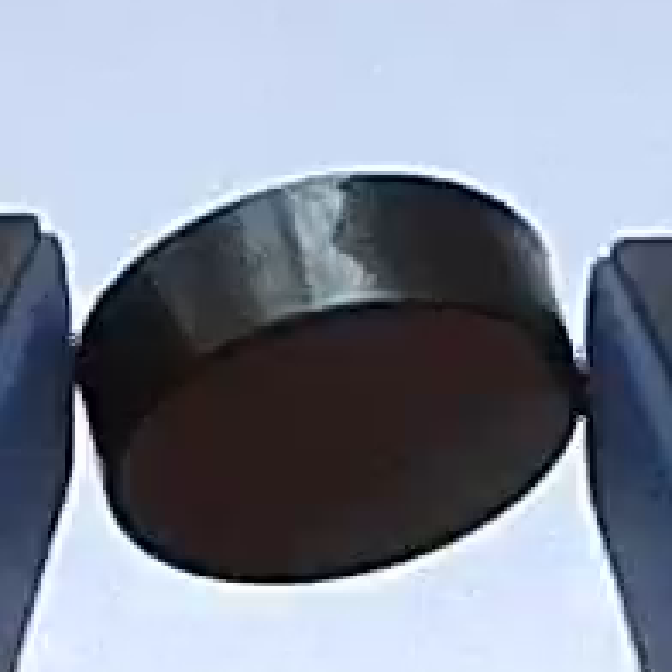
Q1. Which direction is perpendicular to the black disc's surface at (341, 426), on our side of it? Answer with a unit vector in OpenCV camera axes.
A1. [0.07, 0.64, -0.77]

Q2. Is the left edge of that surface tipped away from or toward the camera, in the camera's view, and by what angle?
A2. 5 degrees toward

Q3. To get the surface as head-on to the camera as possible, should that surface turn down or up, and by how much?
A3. turn it 42 degrees up

